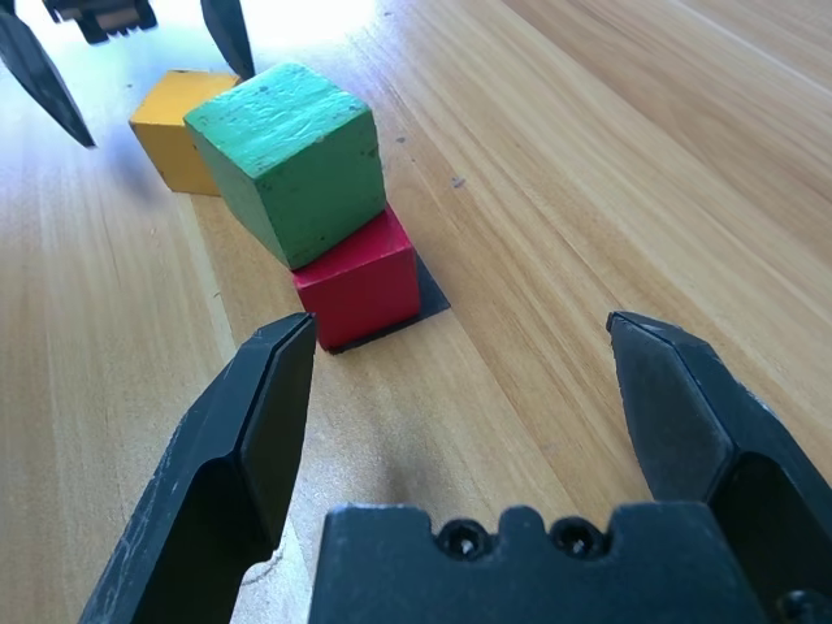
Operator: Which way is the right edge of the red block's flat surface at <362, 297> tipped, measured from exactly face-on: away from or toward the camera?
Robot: Away.
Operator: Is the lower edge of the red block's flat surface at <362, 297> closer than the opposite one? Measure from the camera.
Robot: No.
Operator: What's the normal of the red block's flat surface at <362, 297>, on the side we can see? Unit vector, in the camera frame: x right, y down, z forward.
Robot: [0.40, 0.72, -0.57]
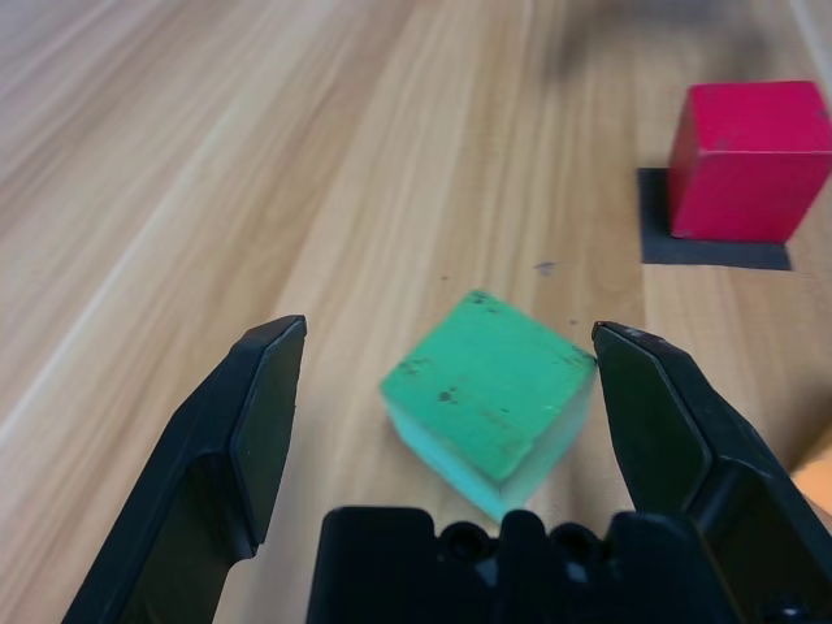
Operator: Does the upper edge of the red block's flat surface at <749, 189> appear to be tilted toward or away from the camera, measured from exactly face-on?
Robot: Toward.
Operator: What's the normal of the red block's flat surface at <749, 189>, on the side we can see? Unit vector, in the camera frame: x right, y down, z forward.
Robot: [-0.23, 0.77, -0.59]
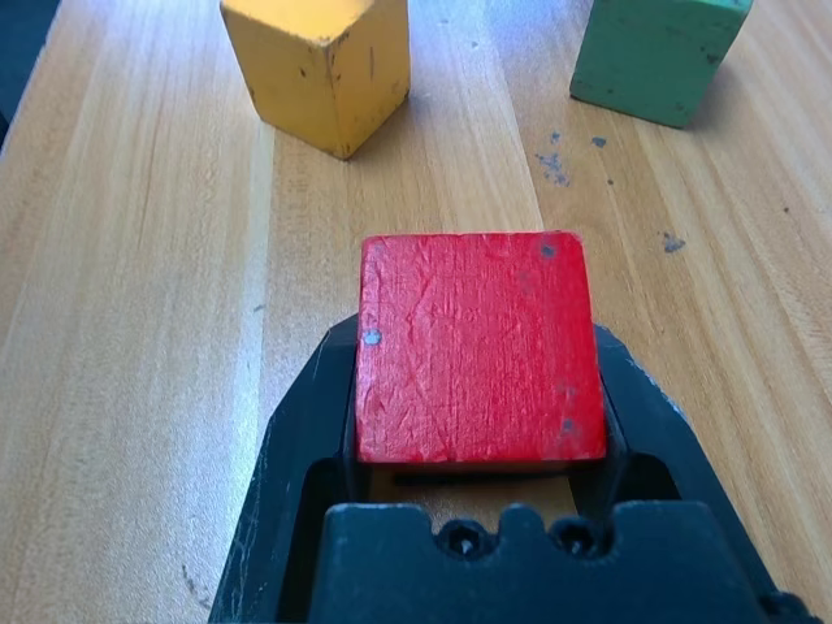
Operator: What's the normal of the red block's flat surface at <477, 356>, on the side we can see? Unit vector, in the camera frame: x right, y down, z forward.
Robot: [-0.05, -0.34, -0.94]
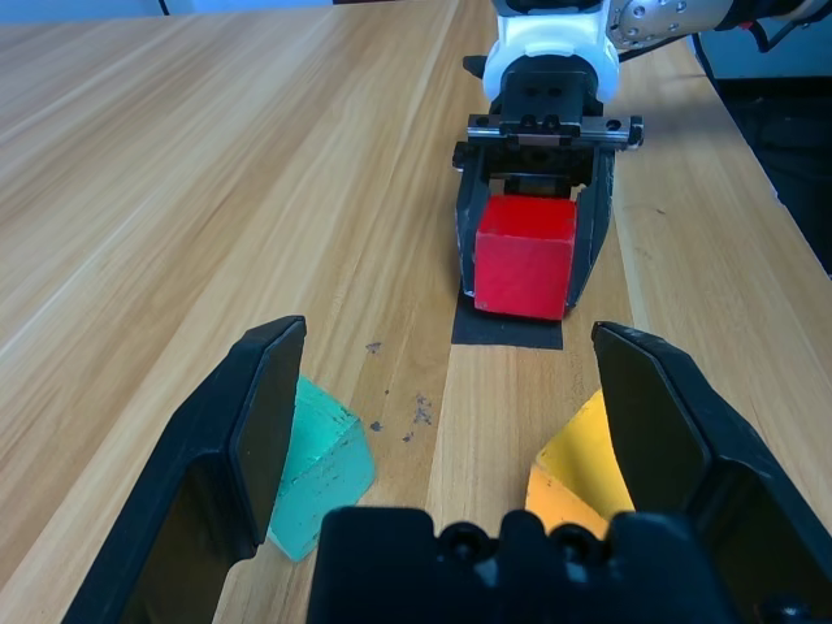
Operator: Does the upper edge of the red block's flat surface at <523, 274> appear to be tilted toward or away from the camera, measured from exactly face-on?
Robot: Toward.
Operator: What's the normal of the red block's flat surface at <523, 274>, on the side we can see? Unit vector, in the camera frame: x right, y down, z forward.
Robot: [-0.25, 0.56, -0.79]
